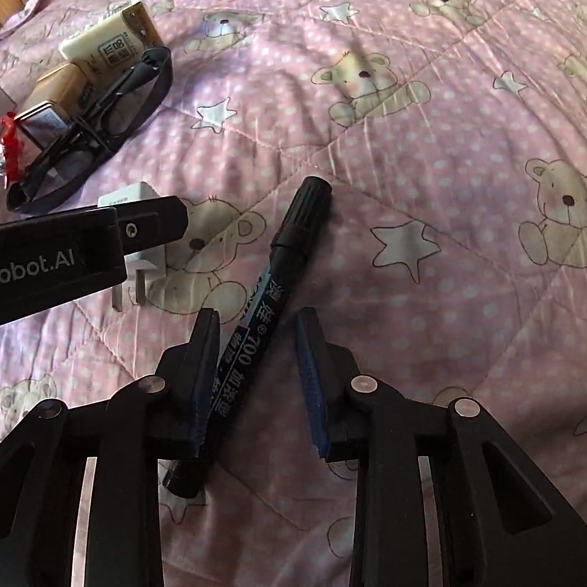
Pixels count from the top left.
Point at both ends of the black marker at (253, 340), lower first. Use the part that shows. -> (183, 498) and (317, 177)
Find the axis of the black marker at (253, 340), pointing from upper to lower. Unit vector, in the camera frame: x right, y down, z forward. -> [-0.34, 0.91, -0.21]
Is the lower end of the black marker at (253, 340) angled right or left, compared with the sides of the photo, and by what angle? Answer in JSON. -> {"direction": "left", "degrees": 23}
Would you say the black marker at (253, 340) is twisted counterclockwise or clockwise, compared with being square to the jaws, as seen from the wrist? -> clockwise
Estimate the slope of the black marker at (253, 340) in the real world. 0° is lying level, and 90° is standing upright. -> 0°
